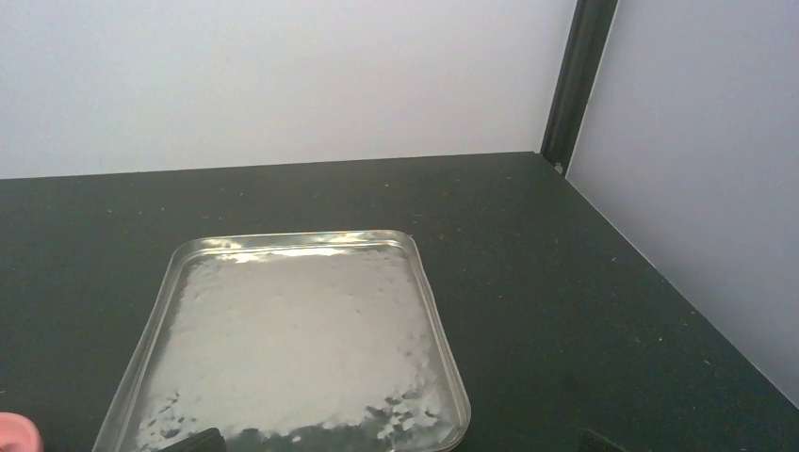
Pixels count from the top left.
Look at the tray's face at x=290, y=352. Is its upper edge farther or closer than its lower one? farther
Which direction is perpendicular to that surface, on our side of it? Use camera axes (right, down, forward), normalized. (0.04, -0.82, -0.57)
